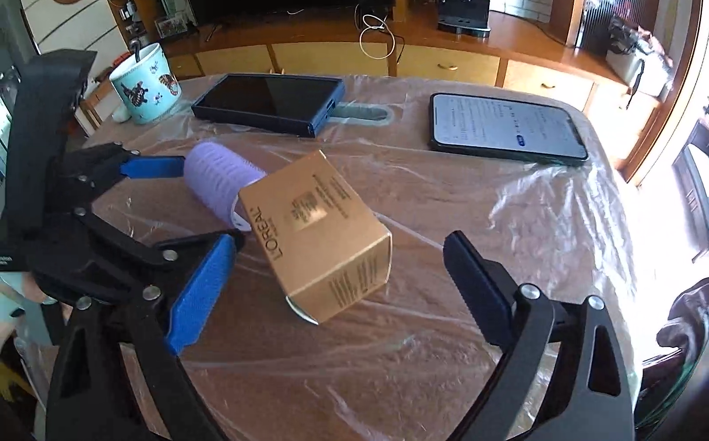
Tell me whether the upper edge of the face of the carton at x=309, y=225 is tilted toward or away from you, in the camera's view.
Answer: Away.
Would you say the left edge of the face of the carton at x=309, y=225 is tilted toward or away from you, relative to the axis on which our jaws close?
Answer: Away.
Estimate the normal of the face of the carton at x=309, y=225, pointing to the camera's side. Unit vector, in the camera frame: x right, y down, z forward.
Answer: (-0.10, -0.50, -0.86)
